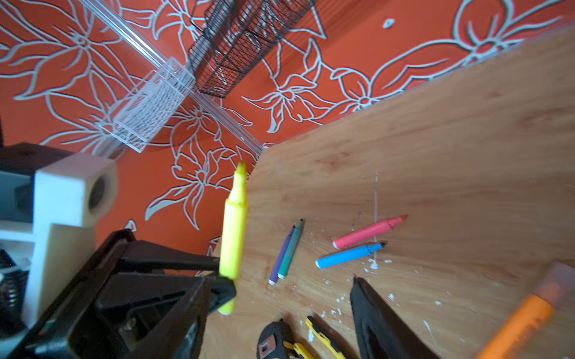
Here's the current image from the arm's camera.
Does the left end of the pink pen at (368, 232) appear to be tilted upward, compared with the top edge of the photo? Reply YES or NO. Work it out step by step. Ends: left (333, 246); right (407, 216)
Result: NO
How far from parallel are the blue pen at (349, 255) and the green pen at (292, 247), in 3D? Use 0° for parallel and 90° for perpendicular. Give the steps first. Ends: right (385, 244); left (316, 265)
Axis, left to right (right, down, forward): x=0.76, y=-0.43, z=-0.49
Other ends: upper (302, 218); lower (280, 278)
Other axis, lower to upper: x=0.39, y=-0.83, z=0.41
Result: 63°
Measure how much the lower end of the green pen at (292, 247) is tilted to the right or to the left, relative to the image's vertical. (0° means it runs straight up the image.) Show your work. Ends: lower (280, 278); upper (302, 218)
Result: left by 20°
